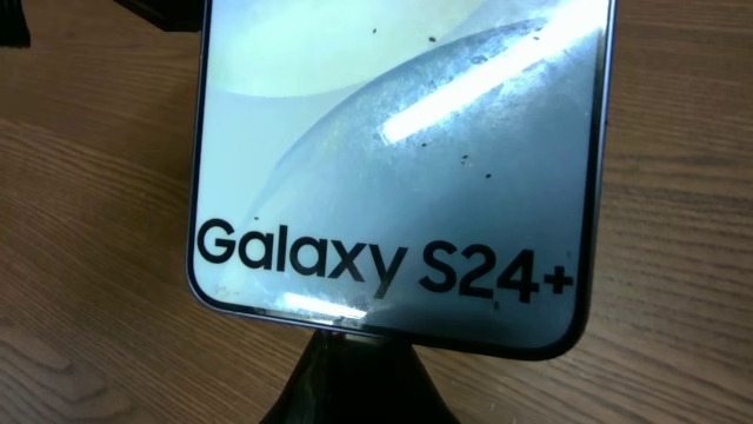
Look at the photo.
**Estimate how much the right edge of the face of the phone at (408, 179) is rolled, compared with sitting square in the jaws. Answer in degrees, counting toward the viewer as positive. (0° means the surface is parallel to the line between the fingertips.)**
10

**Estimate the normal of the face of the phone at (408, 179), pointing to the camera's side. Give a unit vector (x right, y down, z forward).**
[-0.18, 0.02, -0.98]

